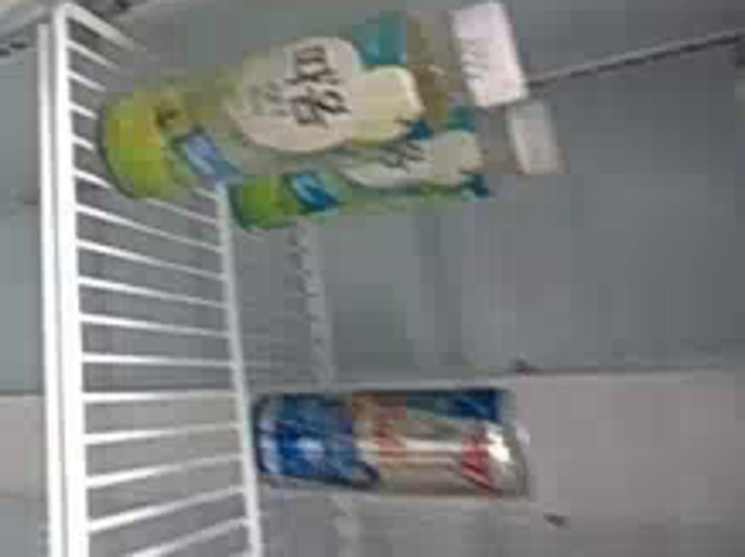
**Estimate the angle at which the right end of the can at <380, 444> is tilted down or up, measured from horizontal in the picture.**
Down by 1 deg.

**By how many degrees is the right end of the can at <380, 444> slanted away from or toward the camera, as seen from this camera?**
Toward by 17 deg.

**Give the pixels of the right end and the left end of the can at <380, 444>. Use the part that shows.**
<521, 447> and <256, 440>

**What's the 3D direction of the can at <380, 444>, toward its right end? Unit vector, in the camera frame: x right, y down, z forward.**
[0.96, -0.13, -0.26]

